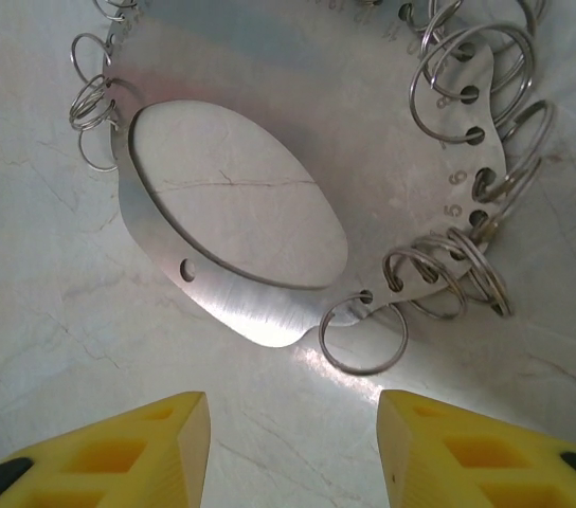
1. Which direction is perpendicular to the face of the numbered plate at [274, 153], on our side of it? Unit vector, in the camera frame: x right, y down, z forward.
(-0.59, 0.07, -0.80)
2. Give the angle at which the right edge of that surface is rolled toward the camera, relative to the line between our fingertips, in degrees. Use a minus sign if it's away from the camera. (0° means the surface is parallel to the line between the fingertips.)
36
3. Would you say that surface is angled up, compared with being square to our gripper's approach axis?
Yes
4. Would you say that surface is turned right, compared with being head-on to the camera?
No
